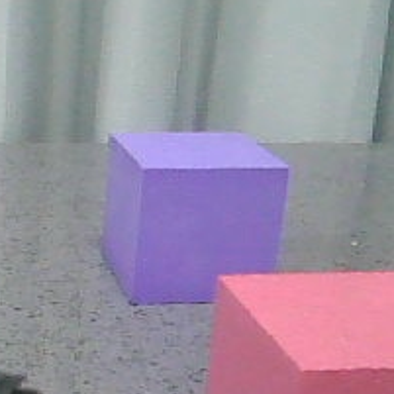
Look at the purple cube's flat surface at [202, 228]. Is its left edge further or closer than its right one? closer
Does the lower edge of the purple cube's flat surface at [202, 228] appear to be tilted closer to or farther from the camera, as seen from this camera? farther from the camera
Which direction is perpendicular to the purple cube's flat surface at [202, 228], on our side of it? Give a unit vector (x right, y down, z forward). (0.27, 0.32, -0.91)
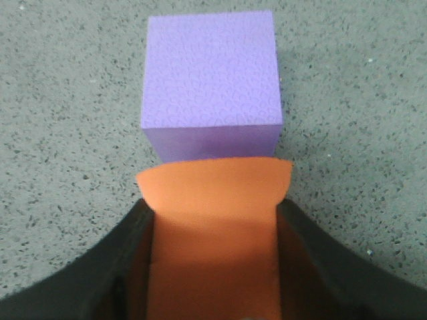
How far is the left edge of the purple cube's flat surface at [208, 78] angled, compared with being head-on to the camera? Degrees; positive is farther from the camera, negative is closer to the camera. 6
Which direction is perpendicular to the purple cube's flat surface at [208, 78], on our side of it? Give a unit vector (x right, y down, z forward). (-0.08, -0.35, -0.94)
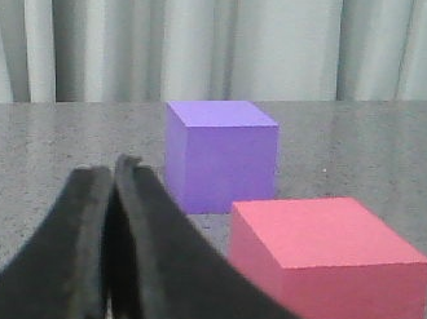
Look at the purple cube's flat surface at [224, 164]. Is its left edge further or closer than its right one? closer
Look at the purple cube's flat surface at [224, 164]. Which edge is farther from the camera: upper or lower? the lower edge
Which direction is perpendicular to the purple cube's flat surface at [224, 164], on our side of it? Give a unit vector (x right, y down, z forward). (0.25, 0.35, -0.90)
